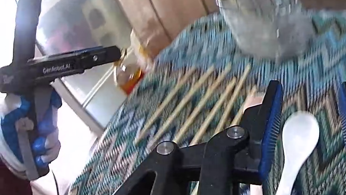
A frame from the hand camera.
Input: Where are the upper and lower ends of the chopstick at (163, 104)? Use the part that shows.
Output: (194, 66) and (135, 142)
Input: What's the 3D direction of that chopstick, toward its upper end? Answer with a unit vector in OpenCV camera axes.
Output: [0.62, -0.74, 0.26]
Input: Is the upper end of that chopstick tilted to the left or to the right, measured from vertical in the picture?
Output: Right
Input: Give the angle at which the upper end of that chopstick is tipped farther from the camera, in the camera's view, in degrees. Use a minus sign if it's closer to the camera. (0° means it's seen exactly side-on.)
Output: 13
